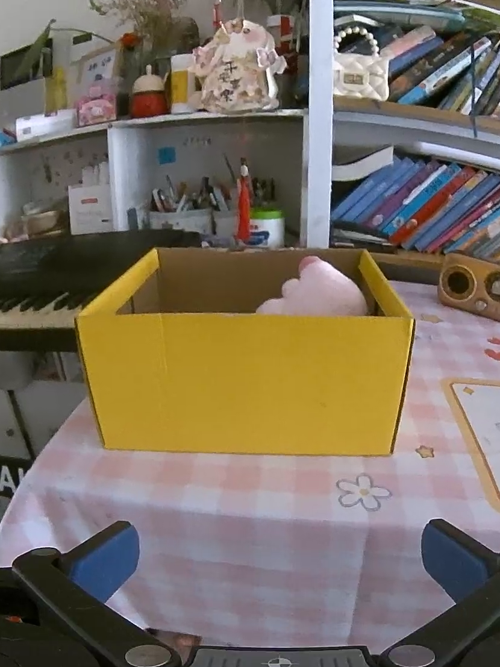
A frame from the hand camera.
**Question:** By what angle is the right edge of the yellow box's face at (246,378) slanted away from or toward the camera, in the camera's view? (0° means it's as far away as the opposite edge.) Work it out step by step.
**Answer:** Normal (right, down, forward): (-0.08, 0.41, -0.91)
Result: 5 degrees toward the camera

